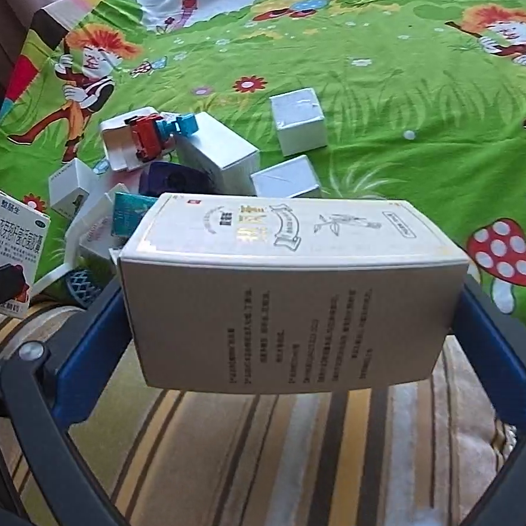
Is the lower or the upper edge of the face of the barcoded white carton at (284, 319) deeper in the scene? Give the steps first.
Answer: Normal (right, down, forward): [0.01, 0.49, -0.87]
Result: lower
